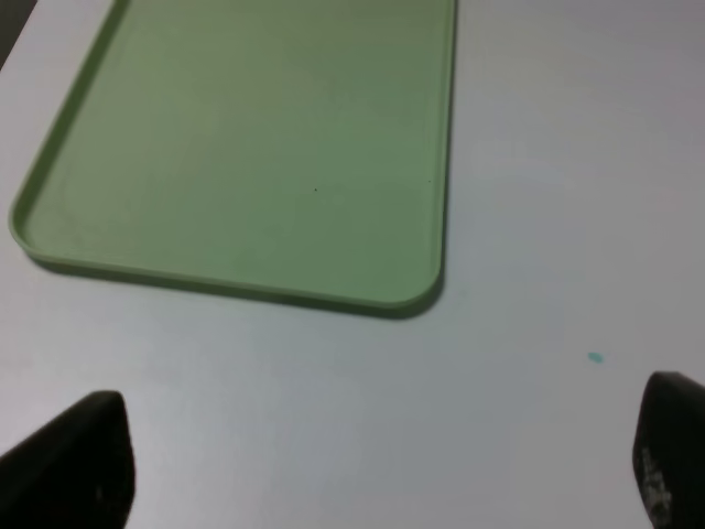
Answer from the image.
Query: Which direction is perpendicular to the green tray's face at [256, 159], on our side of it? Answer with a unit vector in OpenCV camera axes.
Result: (0.06, -0.54, -0.84)
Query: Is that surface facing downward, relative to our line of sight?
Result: No.
